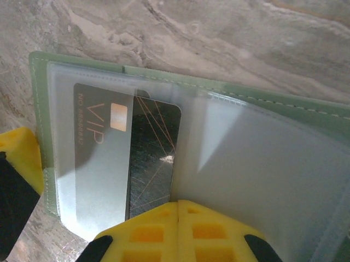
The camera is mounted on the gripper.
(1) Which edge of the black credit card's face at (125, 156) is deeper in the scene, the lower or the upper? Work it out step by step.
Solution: Normal (right, down, forward): [-0.45, 0.22, -0.87]
Result: lower
